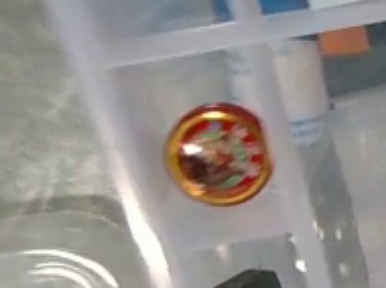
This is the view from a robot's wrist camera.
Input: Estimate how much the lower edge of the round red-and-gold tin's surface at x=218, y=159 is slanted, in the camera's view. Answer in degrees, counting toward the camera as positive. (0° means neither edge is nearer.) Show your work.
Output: Normal (right, down, forward): [-0.13, 0.24, -0.96]
Result: -15
